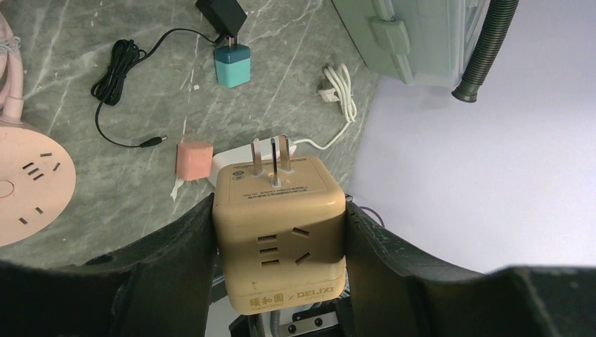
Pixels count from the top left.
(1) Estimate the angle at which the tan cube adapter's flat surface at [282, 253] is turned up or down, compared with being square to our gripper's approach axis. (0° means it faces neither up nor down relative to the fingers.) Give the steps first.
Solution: Normal (right, down, forward): [0.16, 0.36, -0.92]
Fingers: [0.01, -0.77, 0.64]
Result: 29° up
